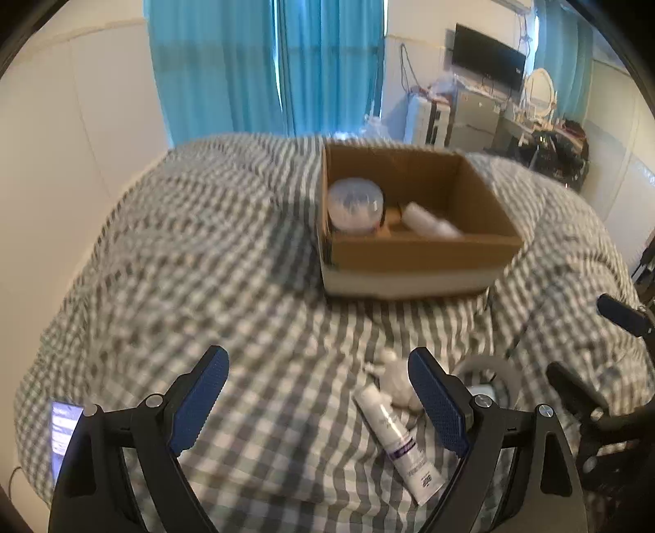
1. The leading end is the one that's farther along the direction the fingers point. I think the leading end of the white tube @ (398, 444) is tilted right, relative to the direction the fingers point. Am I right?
no
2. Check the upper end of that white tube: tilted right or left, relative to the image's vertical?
left
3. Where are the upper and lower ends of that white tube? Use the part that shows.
(361, 388) and (435, 497)
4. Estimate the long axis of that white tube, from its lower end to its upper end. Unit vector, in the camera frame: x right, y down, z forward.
(-0.51, -0.69, 0.52)
